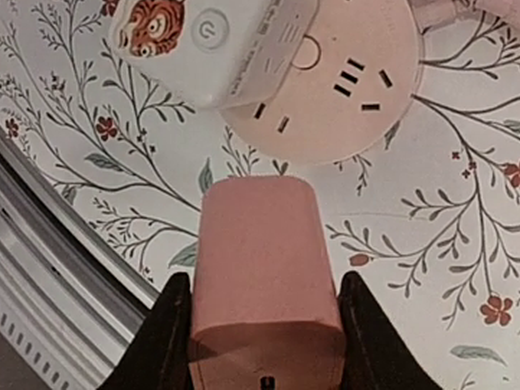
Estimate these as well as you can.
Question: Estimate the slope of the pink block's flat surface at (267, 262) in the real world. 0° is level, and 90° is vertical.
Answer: 70 deg.

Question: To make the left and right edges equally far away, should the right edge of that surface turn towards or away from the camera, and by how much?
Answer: 0 deg.

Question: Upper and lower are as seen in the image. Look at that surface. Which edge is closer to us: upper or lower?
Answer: Lower.

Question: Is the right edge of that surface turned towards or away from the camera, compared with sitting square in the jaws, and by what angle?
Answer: Away by 1 deg.

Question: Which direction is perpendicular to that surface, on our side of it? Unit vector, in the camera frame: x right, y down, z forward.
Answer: x=-0.01, y=-0.79, z=-0.61

